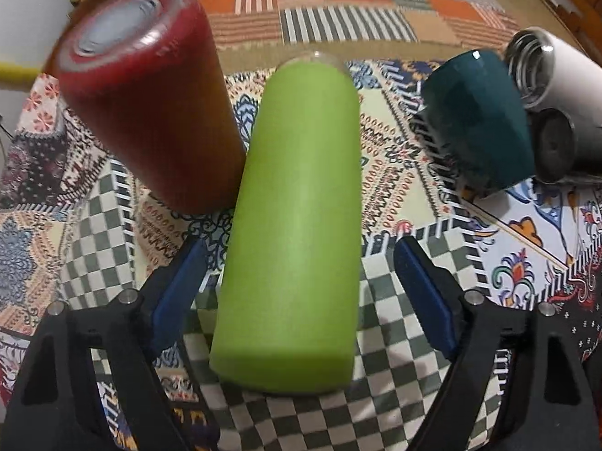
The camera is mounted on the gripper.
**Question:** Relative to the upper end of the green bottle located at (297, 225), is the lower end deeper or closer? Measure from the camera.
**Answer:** closer

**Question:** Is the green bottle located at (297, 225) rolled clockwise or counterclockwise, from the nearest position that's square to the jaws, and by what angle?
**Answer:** 8° CW

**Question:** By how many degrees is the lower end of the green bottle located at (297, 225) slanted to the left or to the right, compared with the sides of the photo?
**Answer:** 6° left

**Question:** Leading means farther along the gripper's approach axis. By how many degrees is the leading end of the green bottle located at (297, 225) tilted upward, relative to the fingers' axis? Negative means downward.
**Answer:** 45

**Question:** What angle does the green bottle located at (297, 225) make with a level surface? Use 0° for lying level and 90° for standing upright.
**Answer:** 3°

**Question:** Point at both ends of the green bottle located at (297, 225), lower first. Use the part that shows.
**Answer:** (279, 394) and (314, 53)

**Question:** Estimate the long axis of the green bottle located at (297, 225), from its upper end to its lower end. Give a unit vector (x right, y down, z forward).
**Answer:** [-0.09, 0.95, -0.29]

